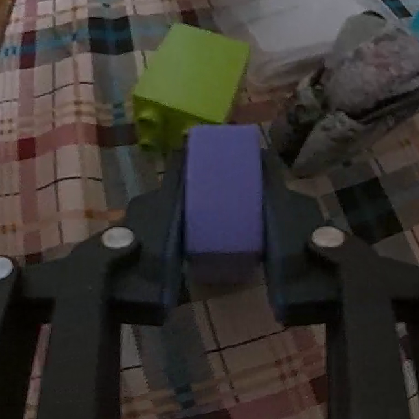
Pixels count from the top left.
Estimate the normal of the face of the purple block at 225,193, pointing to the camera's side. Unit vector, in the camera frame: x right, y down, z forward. (-0.02, -0.33, -0.94)
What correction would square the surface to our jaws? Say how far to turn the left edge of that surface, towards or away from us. 0°
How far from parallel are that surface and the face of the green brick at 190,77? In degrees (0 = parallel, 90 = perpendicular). 6°
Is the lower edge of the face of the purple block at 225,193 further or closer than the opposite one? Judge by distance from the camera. Closer
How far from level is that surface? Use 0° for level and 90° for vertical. 6°
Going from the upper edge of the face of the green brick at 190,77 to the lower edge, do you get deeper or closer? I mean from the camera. Closer
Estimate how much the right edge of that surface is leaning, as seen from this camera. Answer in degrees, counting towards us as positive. -4
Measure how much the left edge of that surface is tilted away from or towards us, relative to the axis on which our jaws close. Towards us by 6°
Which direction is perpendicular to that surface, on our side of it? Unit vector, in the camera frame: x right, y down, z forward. (0.09, -0.36, -0.93)
